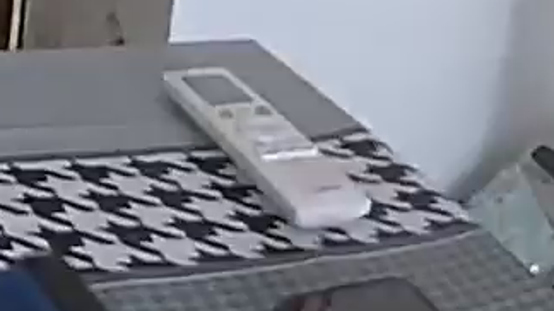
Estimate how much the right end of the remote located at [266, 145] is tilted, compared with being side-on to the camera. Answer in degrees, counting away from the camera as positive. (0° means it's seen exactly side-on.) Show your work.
Ends: right [355, 230]; left [173, 62]
Axis, left to right (right, down, forward): [0.50, 0.43, -0.75]
Result: -51
